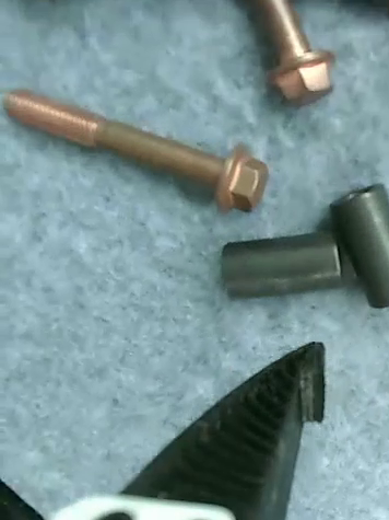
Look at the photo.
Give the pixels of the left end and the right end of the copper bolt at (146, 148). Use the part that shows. (4, 99) and (264, 189)
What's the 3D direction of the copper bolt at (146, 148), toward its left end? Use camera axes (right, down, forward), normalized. (-0.91, -0.32, 0.28)
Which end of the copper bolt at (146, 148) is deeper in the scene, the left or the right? Left
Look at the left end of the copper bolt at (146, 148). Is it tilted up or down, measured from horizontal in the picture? Up
